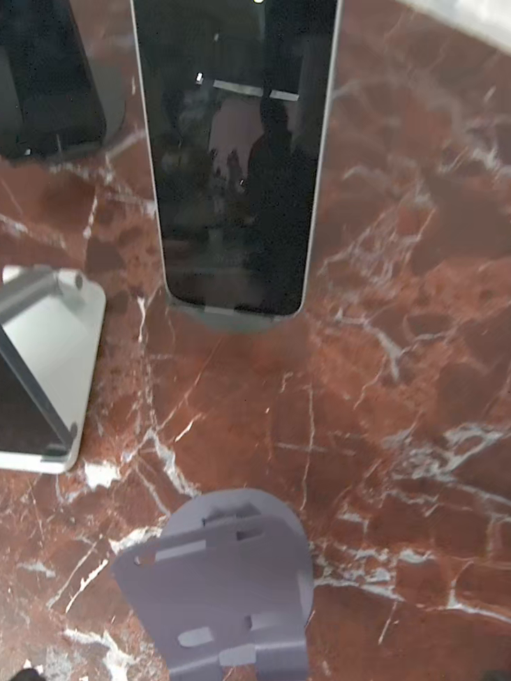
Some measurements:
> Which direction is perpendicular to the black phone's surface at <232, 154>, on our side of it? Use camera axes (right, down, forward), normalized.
(-0.15, 0.63, -0.76)
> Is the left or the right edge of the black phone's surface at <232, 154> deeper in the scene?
left
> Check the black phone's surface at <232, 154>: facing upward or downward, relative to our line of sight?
down
